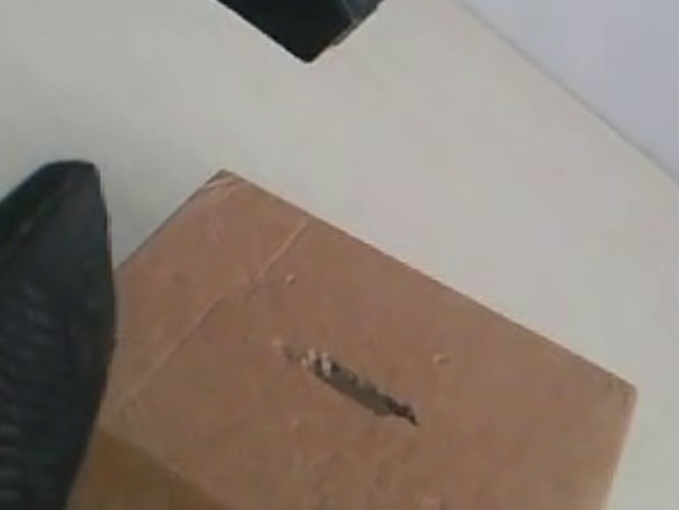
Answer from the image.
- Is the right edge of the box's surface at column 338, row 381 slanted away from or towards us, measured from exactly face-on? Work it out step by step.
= Normal (right, down, forward): x=0.21, y=-0.72, z=-0.66
Result: away from us
